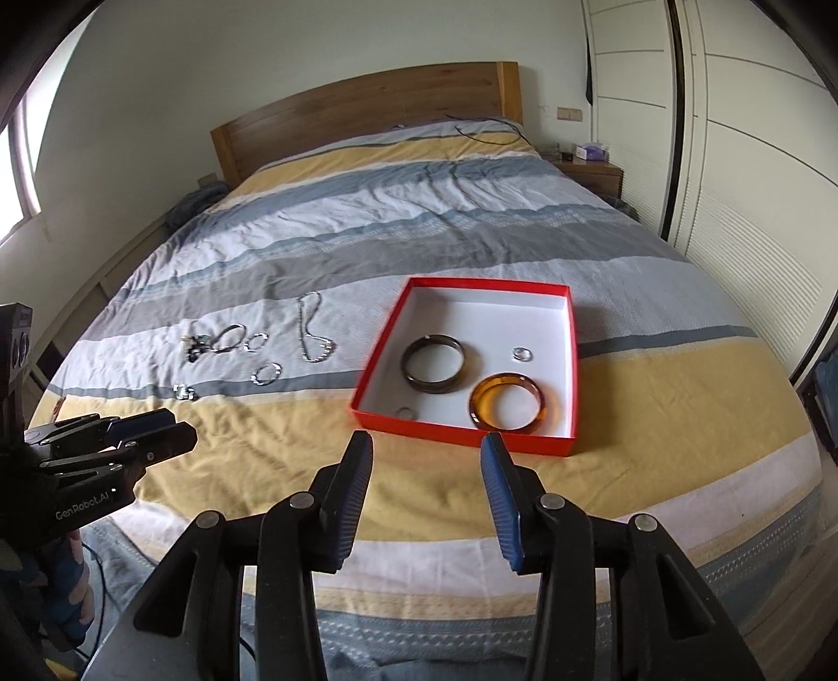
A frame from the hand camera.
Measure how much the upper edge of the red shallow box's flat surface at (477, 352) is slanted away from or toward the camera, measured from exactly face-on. 42° away from the camera
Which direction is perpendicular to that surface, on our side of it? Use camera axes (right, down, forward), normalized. (-0.16, -0.69, -0.71)
